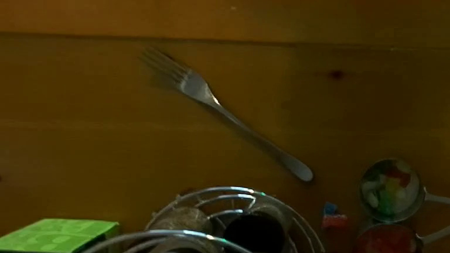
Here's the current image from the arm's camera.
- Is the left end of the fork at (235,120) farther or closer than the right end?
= Farther
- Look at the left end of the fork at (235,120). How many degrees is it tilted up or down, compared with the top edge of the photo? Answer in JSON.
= {"direction": "up", "degrees": 38}
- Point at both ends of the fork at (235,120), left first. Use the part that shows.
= (145,49) and (311,180)
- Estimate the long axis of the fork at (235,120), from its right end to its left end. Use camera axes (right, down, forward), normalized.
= (-0.77, -0.61, 0.19)
